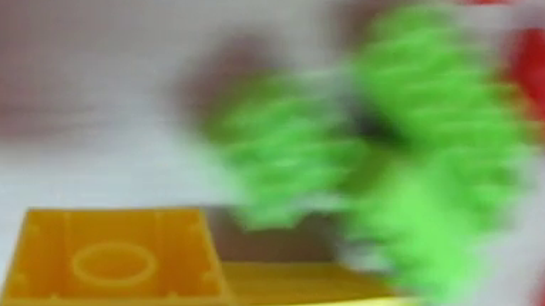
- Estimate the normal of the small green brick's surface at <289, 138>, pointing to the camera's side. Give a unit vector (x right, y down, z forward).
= (0.40, 0.22, -0.89)
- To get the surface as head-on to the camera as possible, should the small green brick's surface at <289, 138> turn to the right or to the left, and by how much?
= Turn it 26° left.
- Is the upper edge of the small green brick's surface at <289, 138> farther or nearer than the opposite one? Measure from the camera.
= Nearer.
